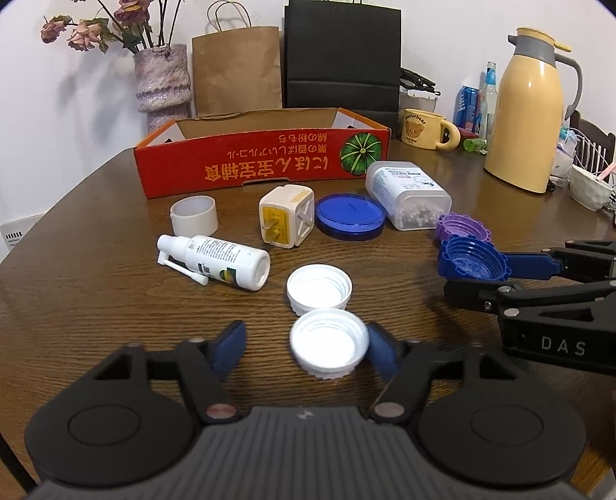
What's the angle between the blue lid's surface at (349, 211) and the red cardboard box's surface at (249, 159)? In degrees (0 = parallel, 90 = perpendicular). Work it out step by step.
Normal (right, down, forward): x=0.02, y=-0.77, z=-0.64
Other normal: x=0.20, y=0.60, z=-0.77
Result: 88°.
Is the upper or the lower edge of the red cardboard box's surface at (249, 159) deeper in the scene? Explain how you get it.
Normal (right, down, forward): x=0.20, y=0.60, z=-0.77
Result: Lower.
